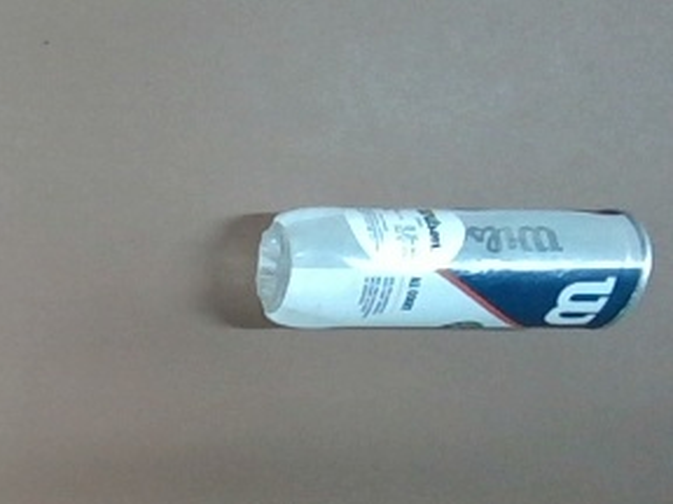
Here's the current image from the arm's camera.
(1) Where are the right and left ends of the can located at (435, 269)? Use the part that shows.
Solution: (649, 269) and (257, 269)
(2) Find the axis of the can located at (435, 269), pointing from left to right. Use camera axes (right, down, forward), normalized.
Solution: (0.92, 0.03, 0.39)
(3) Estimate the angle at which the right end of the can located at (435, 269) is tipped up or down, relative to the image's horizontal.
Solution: 0°.
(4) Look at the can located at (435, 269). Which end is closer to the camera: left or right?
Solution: Left.
